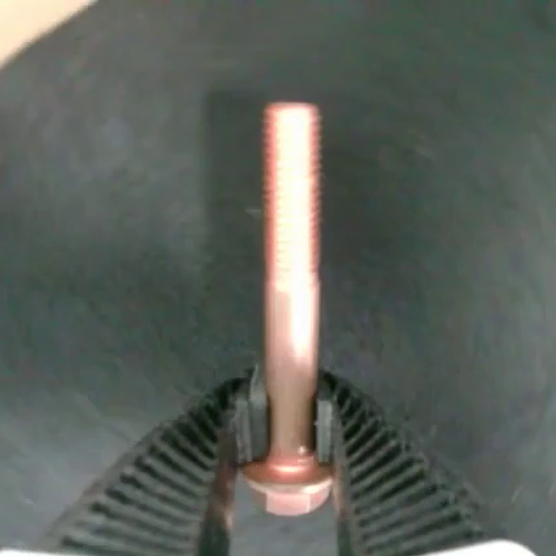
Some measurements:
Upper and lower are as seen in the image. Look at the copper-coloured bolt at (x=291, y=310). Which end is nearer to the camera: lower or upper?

Upper.

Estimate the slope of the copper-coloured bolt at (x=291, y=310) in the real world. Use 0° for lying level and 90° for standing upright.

13°.

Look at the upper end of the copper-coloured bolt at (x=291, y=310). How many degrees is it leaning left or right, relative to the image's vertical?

0°.

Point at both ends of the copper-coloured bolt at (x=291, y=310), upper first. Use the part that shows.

(x=290, y=103) and (x=292, y=514)

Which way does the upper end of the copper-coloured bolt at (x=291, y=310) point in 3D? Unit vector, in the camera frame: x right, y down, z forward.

(-0.01, -0.99, -0.13)

